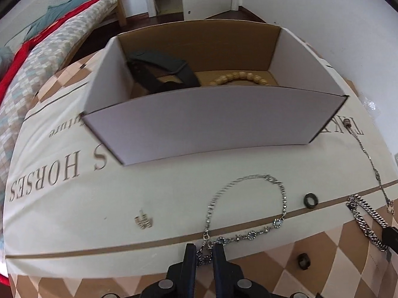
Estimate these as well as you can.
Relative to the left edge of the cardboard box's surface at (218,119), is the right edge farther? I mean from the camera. Yes
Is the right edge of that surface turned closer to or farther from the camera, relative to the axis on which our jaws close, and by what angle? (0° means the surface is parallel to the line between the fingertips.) 9 degrees farther
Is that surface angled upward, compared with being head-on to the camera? No
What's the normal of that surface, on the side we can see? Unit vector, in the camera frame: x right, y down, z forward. [0.14, 0.86, -0.49]
